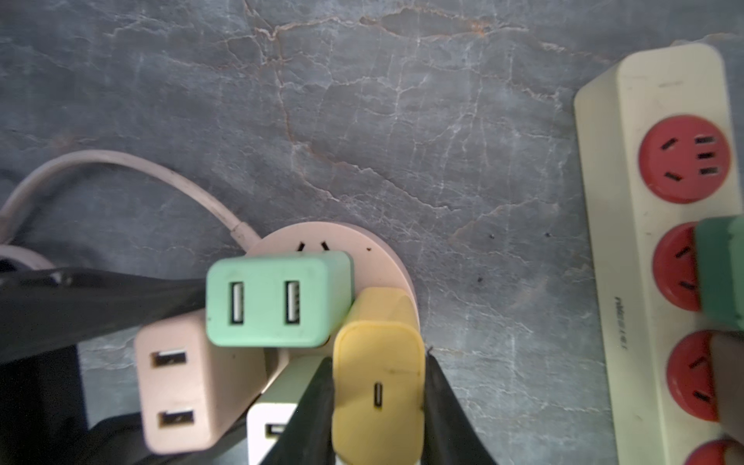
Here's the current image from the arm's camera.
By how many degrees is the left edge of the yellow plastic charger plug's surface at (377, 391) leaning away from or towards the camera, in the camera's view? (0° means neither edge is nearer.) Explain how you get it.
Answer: Normal (right, down, forward): [-0.06, -0.06, -1.00]
Result: Away by 3°.
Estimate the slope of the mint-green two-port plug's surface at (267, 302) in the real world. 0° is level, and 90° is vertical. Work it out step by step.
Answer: Normal (right, down, forward): [-0.05, -0.07, -1.00]
Up: [-0.08, 0.01, -1.00]
Result: 5°.
